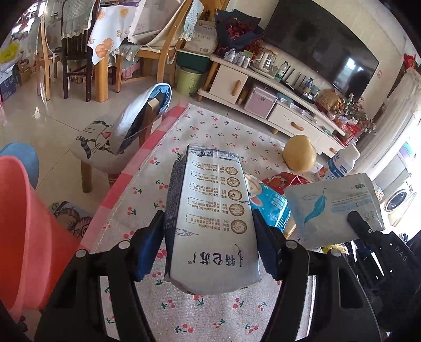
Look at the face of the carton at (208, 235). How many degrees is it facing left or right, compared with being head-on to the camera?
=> Right by 14 degrees.
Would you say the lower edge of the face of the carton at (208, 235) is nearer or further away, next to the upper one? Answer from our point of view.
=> Nearer.
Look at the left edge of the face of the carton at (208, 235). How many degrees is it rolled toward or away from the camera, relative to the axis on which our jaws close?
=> Toward by 12 degrees.
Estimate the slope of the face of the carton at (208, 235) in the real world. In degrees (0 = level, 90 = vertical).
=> 6 degrees.
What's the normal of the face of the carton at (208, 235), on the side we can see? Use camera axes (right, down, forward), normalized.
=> [0.23, -0.69, -0.68]
